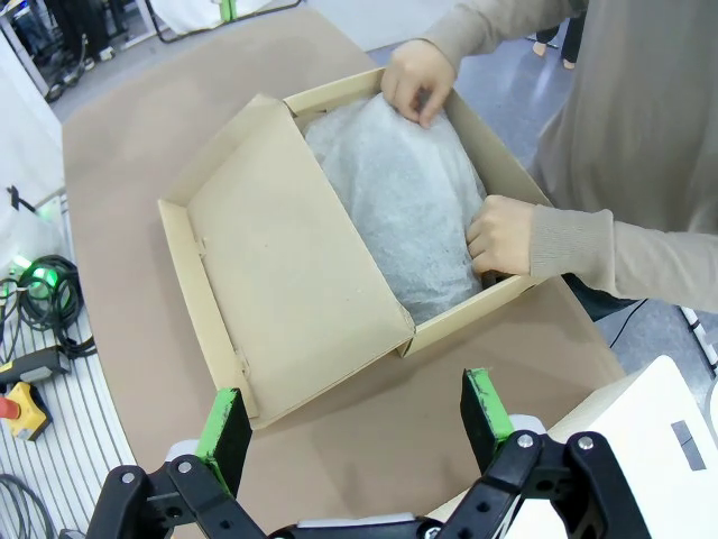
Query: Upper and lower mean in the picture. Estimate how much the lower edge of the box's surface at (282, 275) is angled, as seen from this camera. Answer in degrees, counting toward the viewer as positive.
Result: 4
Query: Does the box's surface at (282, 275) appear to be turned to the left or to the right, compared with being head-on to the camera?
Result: to the left
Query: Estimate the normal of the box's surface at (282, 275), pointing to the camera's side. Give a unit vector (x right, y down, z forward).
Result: x=-0.53, y=-0.06, z=-0.84
